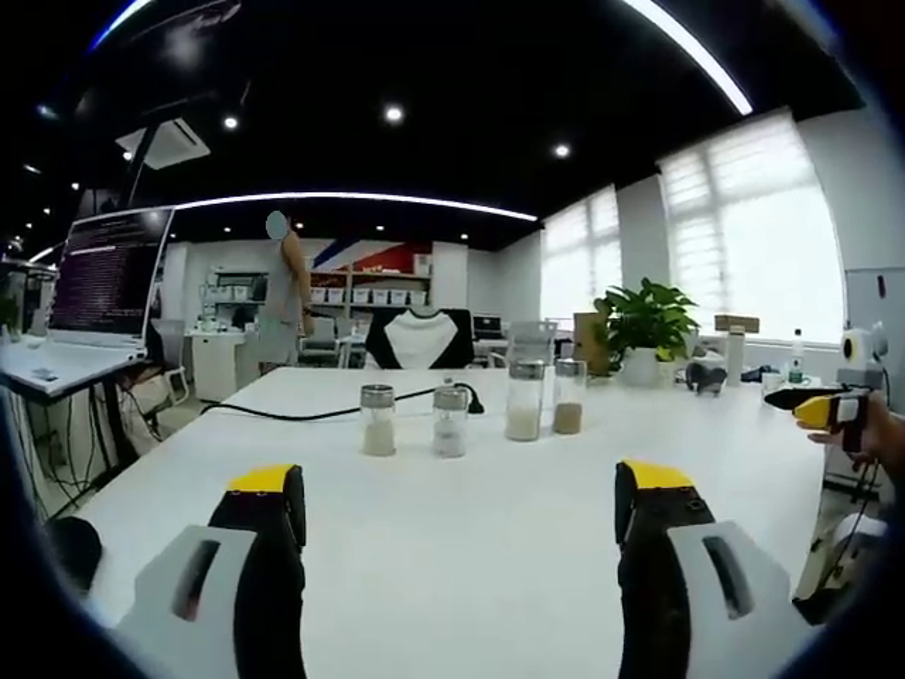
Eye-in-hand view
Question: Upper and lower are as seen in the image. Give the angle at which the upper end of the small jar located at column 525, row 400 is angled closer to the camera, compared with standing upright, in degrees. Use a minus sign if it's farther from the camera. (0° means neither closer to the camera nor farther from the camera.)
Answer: 1

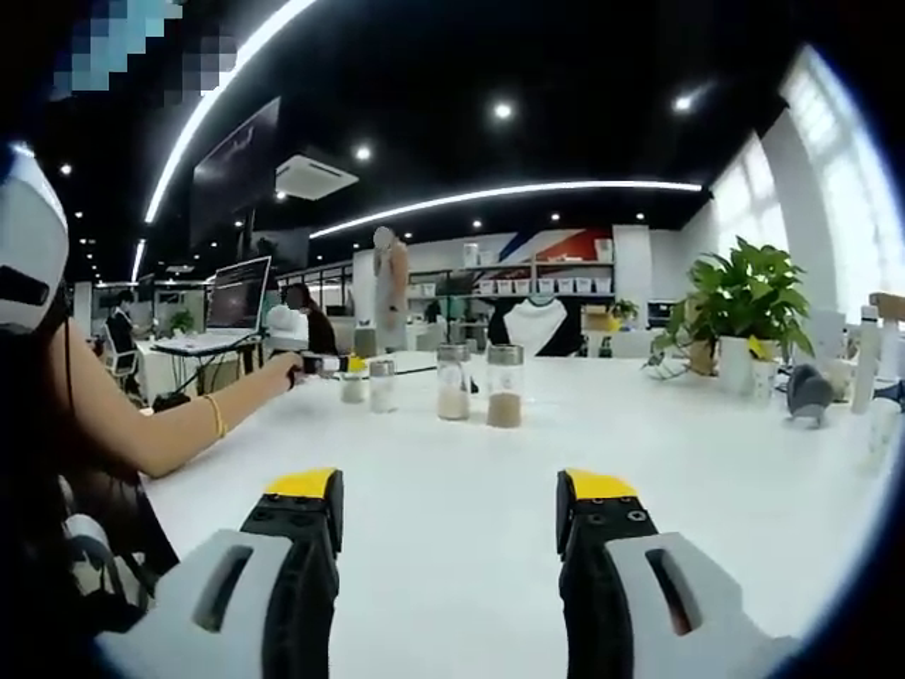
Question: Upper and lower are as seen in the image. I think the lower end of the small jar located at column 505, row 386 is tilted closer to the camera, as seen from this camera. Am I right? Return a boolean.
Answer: false

